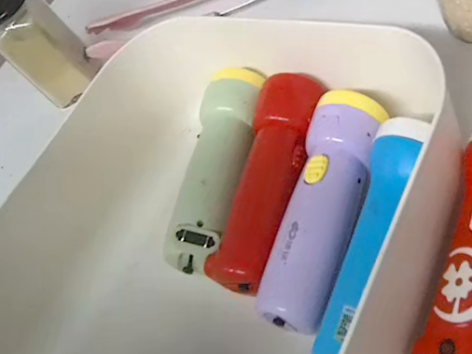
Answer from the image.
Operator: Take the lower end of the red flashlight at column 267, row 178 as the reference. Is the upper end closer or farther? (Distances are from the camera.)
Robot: Farther.
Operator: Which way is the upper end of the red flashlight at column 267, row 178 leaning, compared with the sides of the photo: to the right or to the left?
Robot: Right.
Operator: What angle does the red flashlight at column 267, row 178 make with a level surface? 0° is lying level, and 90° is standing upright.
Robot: 6 degrees.
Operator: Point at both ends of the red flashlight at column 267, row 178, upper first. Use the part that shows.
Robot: column 297, row 73 and column 236, row 291
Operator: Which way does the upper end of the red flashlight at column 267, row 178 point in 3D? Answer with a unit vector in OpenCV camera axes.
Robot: [0.28, -0.89, 0.36]
